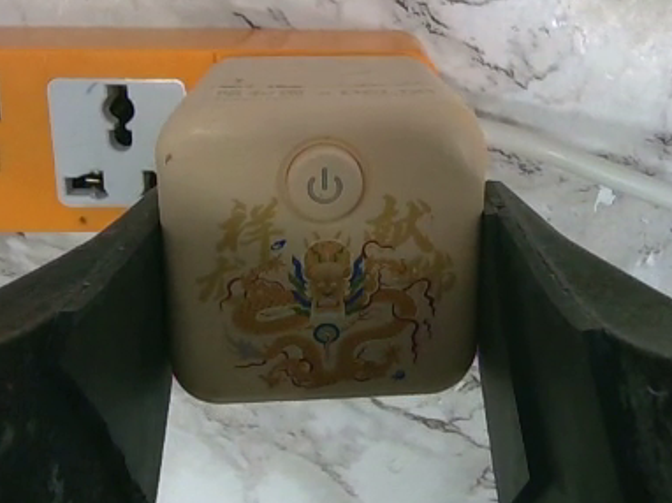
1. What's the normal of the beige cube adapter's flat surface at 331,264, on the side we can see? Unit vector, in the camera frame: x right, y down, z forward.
(0.04, 0.39, -0.92)
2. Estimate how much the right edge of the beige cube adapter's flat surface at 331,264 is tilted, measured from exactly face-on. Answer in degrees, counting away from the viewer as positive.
2
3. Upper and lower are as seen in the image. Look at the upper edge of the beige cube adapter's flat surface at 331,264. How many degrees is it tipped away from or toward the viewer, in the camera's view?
Toward by 24°
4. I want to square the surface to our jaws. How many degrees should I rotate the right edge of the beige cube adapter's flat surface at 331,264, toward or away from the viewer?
Turn it toward the viewer by 5°
